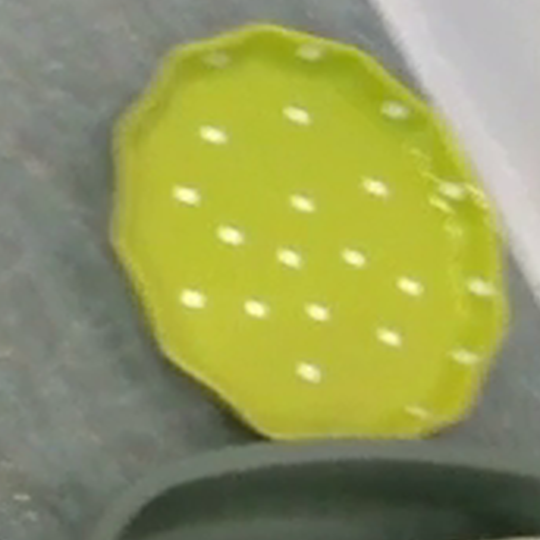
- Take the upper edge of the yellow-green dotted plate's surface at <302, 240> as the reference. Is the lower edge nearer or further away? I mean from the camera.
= Nearer
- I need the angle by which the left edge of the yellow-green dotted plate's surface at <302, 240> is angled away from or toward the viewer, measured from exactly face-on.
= Toward the viewer by 37°
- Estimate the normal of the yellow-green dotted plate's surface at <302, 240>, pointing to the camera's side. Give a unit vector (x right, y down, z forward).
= (0.57, -0.26, -0.78)
